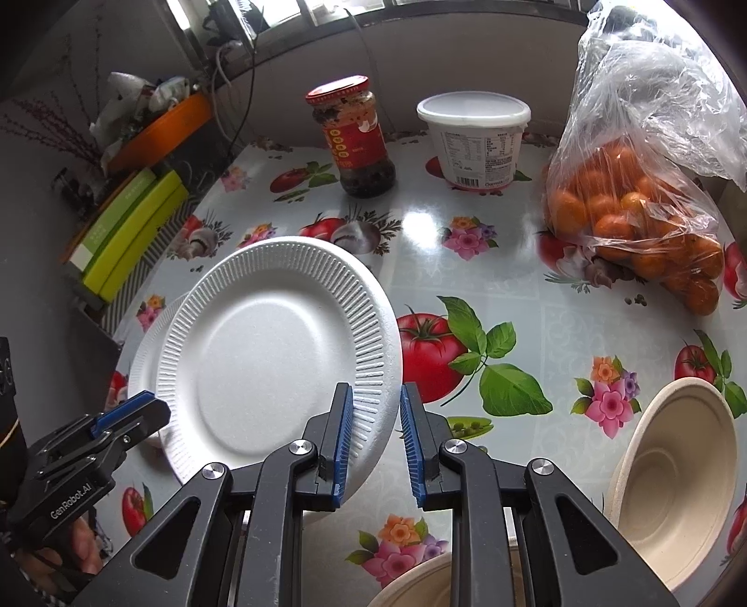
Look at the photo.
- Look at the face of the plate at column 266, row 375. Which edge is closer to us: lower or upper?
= Lower
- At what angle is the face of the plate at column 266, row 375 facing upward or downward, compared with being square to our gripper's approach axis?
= 37 deg up
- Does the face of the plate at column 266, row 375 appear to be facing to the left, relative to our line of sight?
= Yes
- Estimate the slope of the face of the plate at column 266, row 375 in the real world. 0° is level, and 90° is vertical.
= 9 deg
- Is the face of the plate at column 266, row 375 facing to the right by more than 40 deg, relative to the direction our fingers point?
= No
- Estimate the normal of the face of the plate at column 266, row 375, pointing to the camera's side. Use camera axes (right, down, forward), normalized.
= x=-0.26, y=-0.41, z=-0.87
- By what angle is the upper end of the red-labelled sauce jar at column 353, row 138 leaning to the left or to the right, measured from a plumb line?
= 1 deg right
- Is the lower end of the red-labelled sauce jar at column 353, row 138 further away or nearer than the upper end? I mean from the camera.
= Further away
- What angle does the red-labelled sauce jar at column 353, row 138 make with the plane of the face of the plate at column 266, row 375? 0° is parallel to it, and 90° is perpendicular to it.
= 79 deg
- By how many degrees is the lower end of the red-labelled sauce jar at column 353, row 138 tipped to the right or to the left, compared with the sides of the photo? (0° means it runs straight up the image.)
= 19 deg right
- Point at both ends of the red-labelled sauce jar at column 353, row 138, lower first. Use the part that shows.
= column 372, row 196 and column 334, row 81
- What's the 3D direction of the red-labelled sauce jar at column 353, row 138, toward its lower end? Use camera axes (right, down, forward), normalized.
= x=0.25, y=0.57, z=0.78
